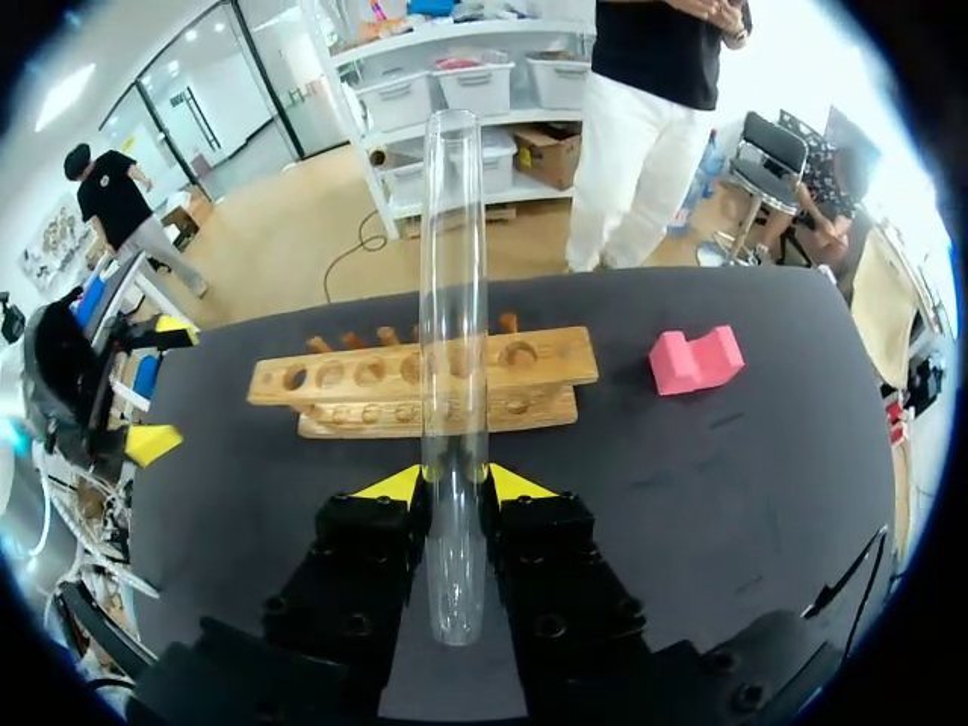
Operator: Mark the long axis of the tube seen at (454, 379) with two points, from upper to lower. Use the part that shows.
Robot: (452, 111) and (462, 645)
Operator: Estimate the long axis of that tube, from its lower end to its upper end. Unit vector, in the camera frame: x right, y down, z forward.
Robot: x=-0.02, y=-1.00, z=0.06
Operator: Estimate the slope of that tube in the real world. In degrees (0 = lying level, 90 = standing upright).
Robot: 25 degrees.
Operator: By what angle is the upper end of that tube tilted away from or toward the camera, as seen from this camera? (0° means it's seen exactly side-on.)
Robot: 1 degree away.
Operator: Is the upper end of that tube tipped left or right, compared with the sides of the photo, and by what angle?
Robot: 1 degree left.
